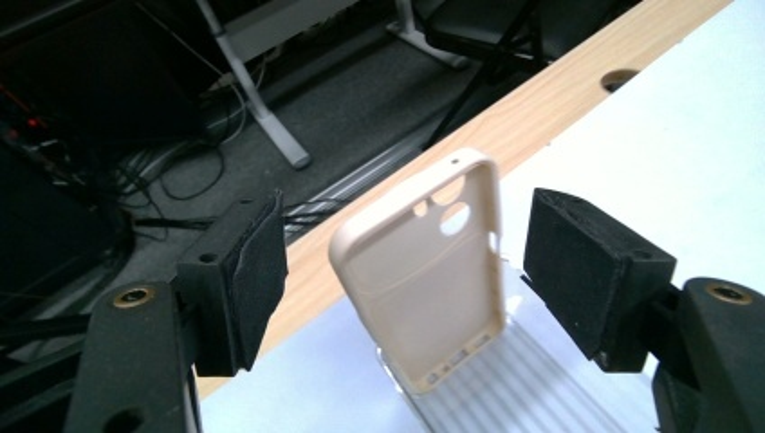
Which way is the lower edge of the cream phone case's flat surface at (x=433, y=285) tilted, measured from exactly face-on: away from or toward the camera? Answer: away
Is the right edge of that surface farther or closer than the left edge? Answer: farther
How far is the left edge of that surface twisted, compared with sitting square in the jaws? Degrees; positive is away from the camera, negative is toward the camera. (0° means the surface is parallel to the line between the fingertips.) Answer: -30
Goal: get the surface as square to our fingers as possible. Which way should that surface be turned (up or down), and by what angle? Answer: turn it up by 18 degrees
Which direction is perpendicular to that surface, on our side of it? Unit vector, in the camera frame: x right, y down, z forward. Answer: [0.49, 0.50, -0.71]
